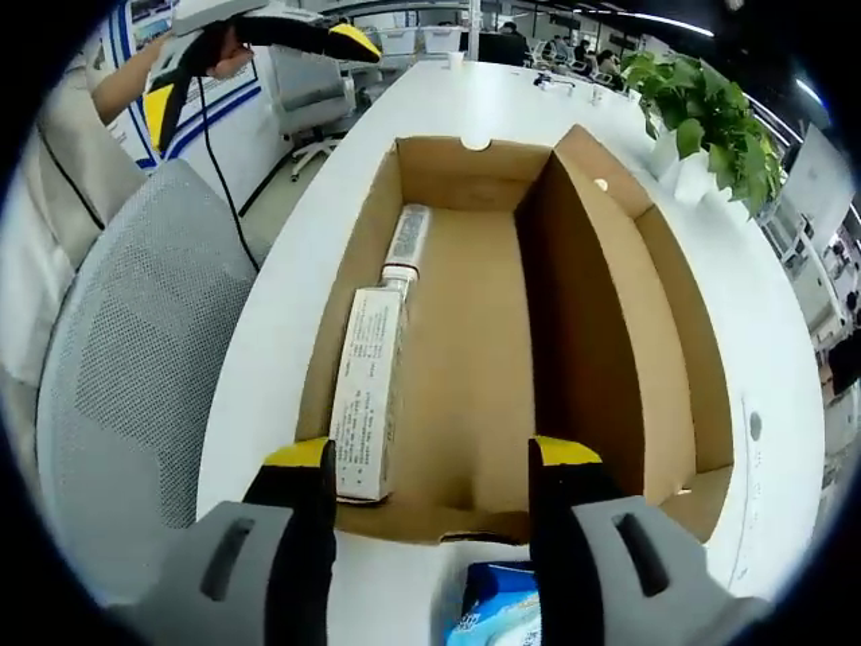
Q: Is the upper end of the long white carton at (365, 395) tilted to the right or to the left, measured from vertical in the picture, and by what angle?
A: right by 6 degrees
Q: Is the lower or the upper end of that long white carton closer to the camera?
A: lower
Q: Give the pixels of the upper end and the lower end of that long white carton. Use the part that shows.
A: (379, 288) and (358, 502)
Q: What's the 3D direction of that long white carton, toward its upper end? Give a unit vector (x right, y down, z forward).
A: [0.02, -0.88, 0.48]
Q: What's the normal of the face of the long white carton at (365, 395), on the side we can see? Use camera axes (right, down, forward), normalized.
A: [0.03, -0.49, -0.87]
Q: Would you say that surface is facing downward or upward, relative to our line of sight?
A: up
